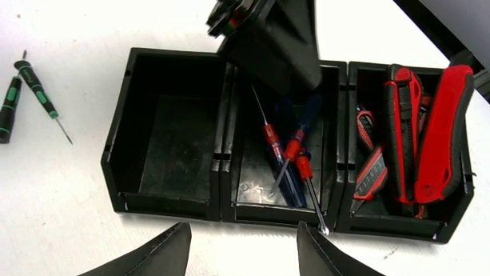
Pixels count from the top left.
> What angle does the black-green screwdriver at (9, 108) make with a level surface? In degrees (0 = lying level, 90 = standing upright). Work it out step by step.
Ends: upper (17, 72); lower (2, 143)
Axis, lower to upper (right, down, forward): (-0.06, -0.86, 0.50)
Up: (-0.06, -0.45, -0.89)
Result: 3 deg.
